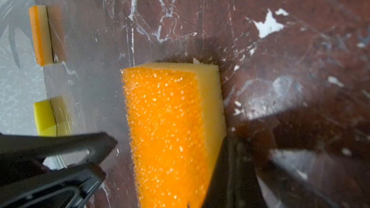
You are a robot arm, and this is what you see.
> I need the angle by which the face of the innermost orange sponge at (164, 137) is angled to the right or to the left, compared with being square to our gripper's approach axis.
41° left
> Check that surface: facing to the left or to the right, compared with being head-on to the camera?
Left
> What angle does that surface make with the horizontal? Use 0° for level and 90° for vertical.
4°
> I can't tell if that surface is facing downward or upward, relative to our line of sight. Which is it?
Down
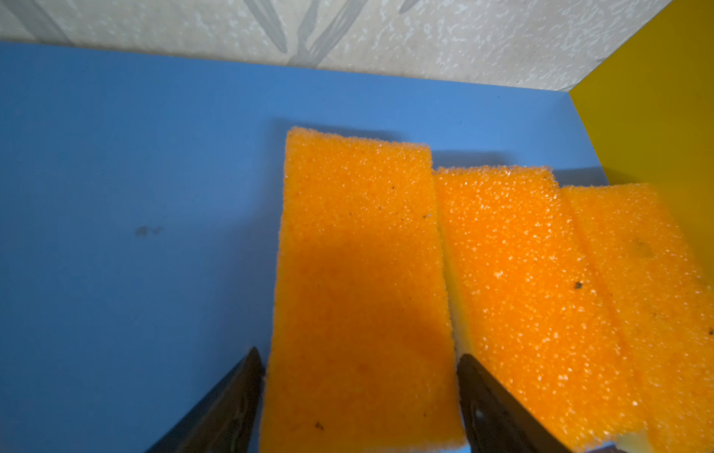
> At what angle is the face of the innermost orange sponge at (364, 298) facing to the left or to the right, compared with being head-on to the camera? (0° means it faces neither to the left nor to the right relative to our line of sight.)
13° right
